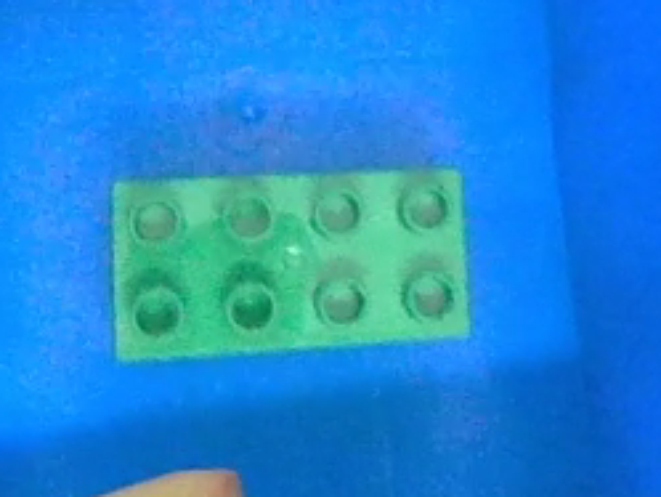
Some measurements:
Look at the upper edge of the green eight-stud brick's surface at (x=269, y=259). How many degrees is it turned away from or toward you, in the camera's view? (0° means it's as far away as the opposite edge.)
Toward by 2 deg.
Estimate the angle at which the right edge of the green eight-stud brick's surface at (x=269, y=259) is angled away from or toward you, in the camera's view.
Away by 2 deg.
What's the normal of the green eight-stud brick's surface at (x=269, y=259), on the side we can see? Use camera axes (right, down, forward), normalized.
(0.09, 0.03, -1.00)
